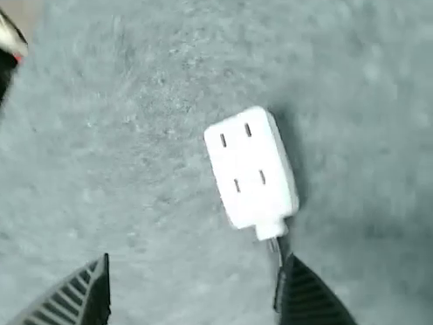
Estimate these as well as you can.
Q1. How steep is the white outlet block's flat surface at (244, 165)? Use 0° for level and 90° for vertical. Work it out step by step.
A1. Normal (right, down, forward): x=-0.35, y=-0.15, z=-0.92
Up: x=-0.39, y=-0.20, z=-0.90
Result: 4°.

